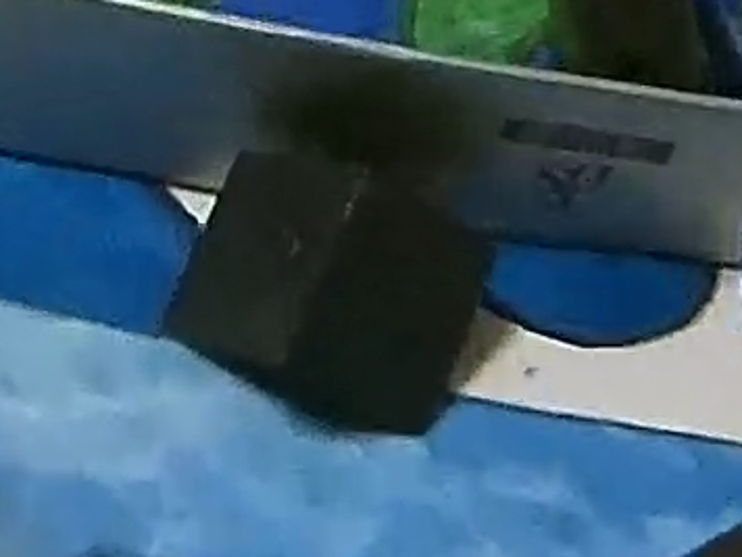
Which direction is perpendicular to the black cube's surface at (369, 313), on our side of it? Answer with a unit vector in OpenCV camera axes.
[0.54, -0.02, -0.84]

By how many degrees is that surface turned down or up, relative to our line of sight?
0°.

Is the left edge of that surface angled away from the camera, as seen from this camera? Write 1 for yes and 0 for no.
0

